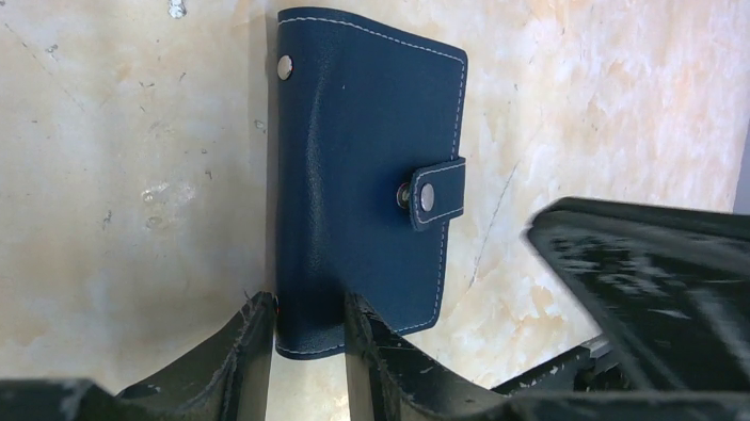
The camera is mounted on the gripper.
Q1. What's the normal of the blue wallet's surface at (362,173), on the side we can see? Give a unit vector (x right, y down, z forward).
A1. x=0.66, y=0.13, z=-0.74

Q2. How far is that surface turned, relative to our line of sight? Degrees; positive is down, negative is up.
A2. 5

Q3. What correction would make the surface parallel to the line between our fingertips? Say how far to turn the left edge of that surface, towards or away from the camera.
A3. turn it 33° away from the camera

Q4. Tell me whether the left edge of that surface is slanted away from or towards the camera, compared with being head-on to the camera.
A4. towards

